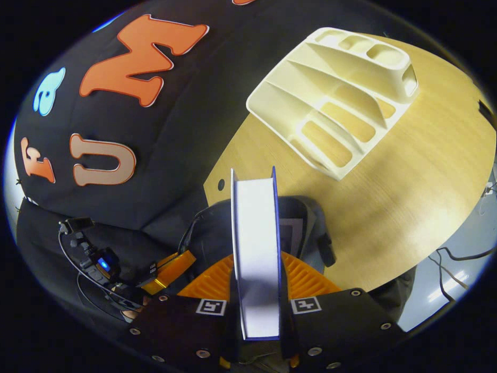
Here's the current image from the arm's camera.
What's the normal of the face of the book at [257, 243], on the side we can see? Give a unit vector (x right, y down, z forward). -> [-0.07, -0.28, -0.96]
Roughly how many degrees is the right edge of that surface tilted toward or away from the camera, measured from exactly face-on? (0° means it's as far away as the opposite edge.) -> 1 degree toward
